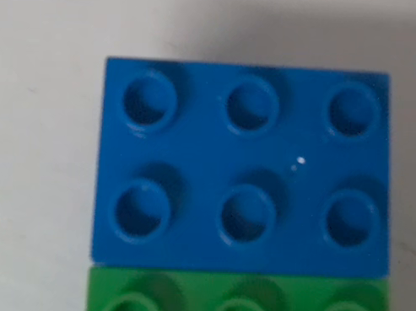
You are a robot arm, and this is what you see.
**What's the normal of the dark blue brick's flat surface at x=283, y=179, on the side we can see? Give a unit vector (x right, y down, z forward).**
(0.01, -0.20, -0.98)

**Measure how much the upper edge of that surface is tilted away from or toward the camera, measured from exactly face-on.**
away by 9 degrees

